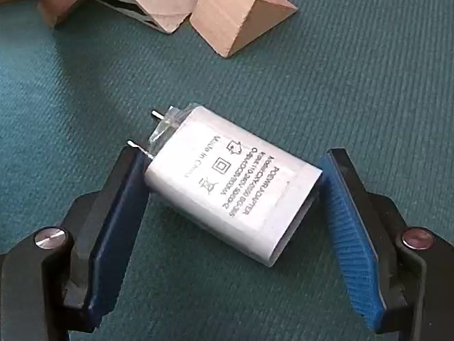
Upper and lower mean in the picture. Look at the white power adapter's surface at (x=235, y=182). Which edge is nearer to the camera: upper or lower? lower
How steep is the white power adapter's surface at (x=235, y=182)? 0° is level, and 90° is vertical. 8°
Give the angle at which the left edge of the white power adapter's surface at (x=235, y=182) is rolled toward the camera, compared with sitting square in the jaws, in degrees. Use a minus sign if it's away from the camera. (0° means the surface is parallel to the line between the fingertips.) -5
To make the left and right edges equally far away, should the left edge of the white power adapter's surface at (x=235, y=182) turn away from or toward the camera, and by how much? turn it toward the camera by 4°
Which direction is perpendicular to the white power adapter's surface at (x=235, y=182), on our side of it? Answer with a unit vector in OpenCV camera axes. (-0.09, -0.35, -0.93)
